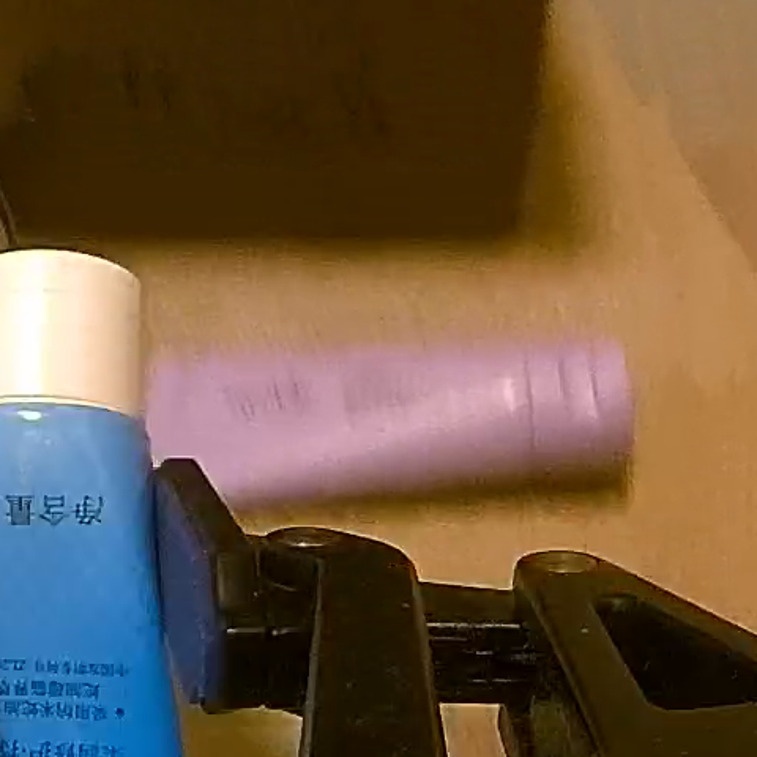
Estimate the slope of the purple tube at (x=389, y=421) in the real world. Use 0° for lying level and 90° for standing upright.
10°
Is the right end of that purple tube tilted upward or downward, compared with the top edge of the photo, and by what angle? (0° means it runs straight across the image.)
3° up
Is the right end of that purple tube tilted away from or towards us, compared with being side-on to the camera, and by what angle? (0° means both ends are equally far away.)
7° towards
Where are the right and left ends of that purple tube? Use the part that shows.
(x=631, y=404) and (x=146, y=431)
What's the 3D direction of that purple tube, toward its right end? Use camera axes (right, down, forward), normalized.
[0.99, -0.05, -0.13]
